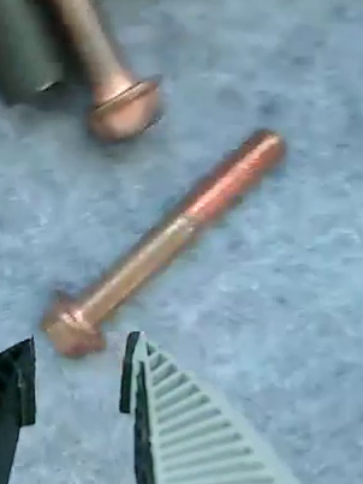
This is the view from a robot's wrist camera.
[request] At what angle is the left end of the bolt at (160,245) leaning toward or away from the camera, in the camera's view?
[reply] 3 deg away
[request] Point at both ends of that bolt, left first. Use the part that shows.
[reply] (53,346) and (278,134)
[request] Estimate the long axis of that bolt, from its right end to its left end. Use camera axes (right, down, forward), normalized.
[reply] (-0.72, 0.69, 0.02)
